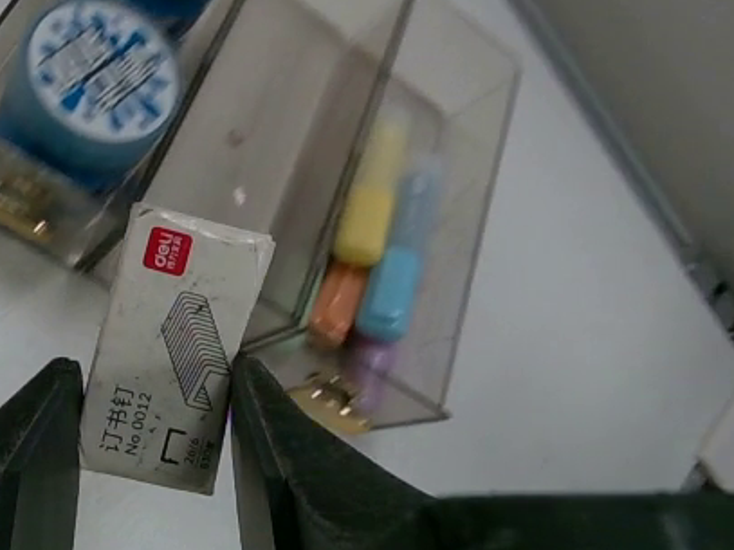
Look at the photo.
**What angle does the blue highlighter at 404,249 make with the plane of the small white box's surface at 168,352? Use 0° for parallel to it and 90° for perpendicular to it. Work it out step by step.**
Ends: lower 377,340; upper 431,155
Axis, upper to lower (right, down, forward): x=-0.24, y=0.77, z=-0.59
Other normal: x=0.31, y=0.02, z=-0.95
Result: 30 degrees

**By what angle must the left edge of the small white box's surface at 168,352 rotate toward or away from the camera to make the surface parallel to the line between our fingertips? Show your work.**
Normal (right, down, forward): x=0.31, y=0.02, z=-0.95
Line between the fingertips: x=0.97, y=0.00, z=0.24
Result: Turn it away from the camera by 4 degrees

